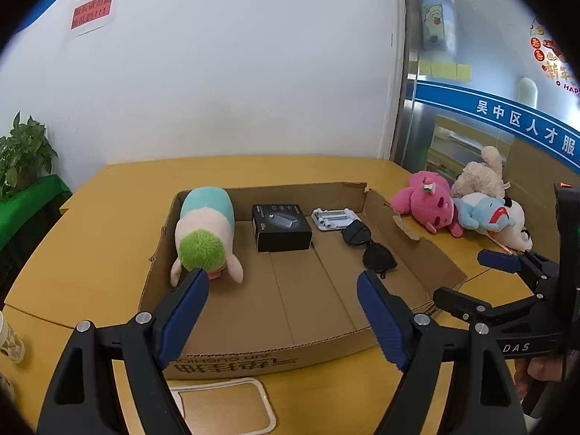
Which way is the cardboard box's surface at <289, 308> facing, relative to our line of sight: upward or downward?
upward
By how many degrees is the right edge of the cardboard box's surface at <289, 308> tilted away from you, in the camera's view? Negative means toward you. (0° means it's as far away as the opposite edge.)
6
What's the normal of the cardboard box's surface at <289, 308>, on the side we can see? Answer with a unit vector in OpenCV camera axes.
(0.09, -0.84, -0.53)
